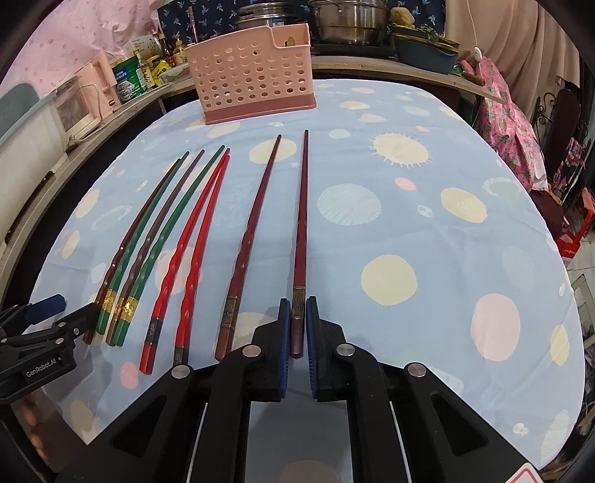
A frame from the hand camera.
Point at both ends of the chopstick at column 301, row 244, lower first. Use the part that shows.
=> column 296, row 358 and column 306, row 129
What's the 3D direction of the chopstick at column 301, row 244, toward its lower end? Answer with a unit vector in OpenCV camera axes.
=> x=-0.04, y=0.80, z=-0.60
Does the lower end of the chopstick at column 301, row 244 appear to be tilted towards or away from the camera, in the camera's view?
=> towards
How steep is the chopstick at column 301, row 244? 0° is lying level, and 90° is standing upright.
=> 0 degrees
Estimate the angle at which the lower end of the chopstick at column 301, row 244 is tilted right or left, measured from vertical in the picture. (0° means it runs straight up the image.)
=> left by 2 degrees
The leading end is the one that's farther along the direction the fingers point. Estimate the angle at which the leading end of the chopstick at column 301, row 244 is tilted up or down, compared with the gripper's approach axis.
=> up by 40 degrees
